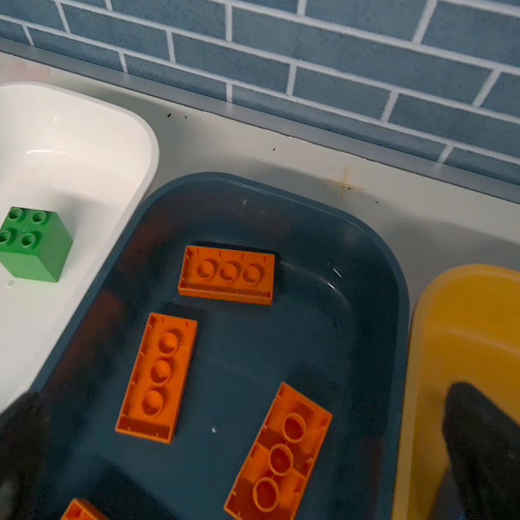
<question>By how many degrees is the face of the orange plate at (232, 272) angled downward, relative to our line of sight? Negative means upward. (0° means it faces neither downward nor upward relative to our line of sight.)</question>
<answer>-18</answer>
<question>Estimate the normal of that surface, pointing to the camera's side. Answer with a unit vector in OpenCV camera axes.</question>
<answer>(0.05, -0.34, -0.94)</answer>
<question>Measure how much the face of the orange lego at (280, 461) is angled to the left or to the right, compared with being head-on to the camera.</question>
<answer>5 deg right</answer>
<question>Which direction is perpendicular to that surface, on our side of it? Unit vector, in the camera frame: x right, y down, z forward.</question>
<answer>(0.05, -0.48, -0.88)</answer>
